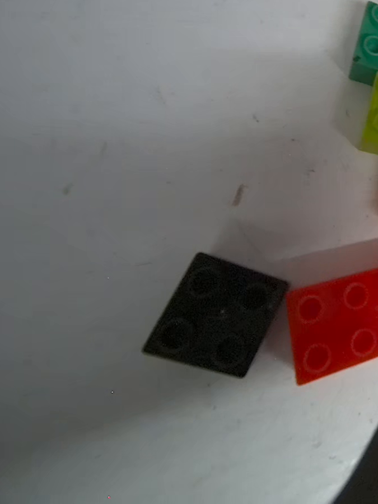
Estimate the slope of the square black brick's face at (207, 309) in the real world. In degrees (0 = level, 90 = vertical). 2°
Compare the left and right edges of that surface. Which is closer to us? the right edge
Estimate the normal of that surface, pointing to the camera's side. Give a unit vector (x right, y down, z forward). [-0.18, -0.07, -0.98]
